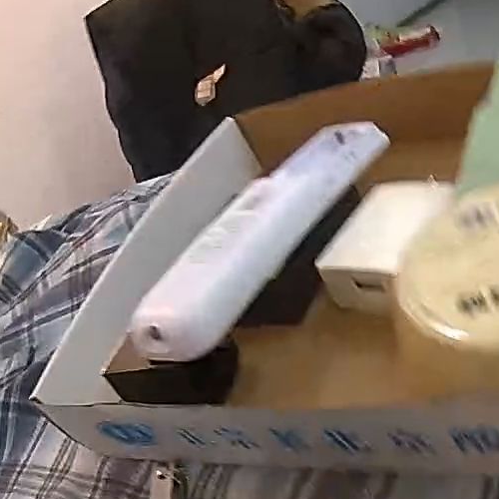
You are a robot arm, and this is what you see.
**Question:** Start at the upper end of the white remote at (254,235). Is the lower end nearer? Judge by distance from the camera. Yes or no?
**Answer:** yes

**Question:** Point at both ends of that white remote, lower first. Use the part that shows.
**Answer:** (150,362) and (372,120)

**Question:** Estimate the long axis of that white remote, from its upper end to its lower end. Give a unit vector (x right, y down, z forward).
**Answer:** [-0.52, 0.57, -0.63]

